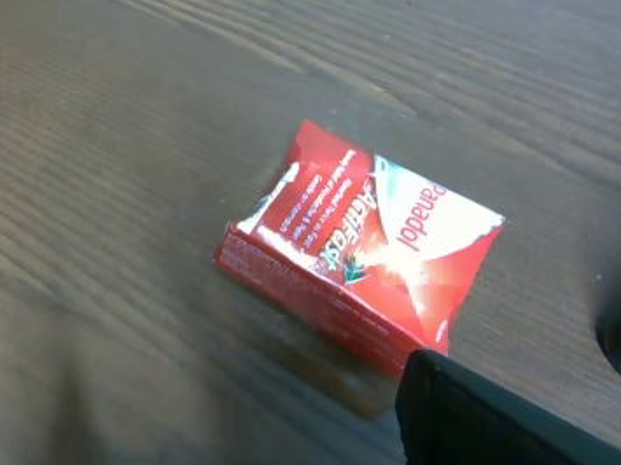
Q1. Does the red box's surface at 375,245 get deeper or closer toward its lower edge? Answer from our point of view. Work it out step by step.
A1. Normal (right, down, forward): (0.28, -0.42, -0.86)
Result: closer

